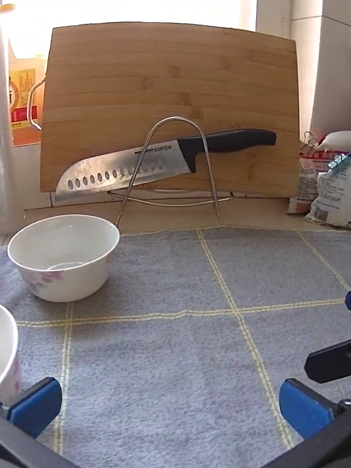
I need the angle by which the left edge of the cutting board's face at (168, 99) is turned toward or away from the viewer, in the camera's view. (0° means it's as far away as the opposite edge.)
Toward by 5 deg
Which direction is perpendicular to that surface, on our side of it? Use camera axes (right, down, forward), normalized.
(0.10, 0.09, -0.99)
